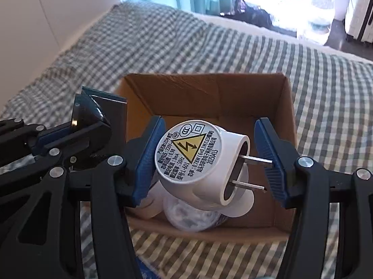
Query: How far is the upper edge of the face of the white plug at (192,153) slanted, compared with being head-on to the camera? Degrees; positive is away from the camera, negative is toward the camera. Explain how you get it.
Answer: Normal (right, down, forward): (-0.36, -0.53, -0.77)
Result: 30
